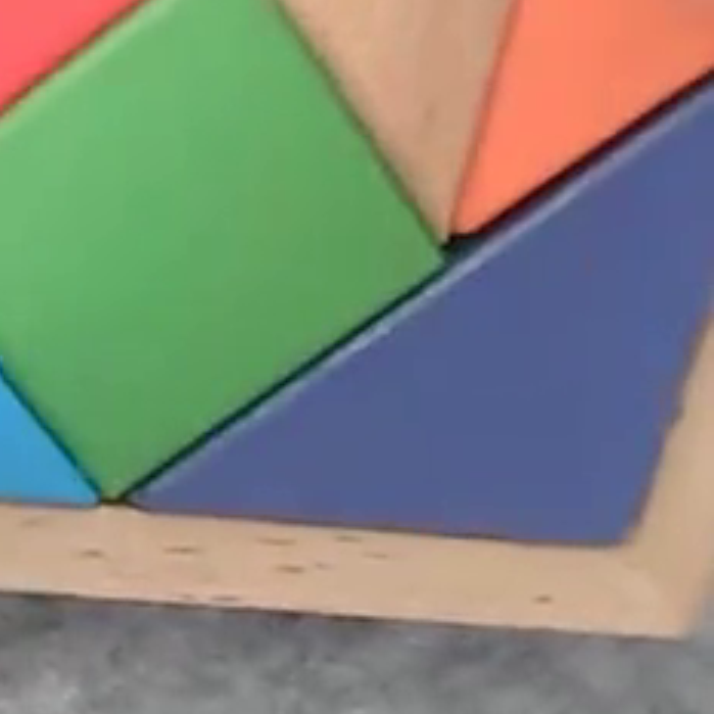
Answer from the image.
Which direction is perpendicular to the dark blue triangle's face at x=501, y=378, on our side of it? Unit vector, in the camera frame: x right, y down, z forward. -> (0.44, 0.32, -0.84)
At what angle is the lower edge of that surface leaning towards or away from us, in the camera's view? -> away by 23°
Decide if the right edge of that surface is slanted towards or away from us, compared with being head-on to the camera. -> away
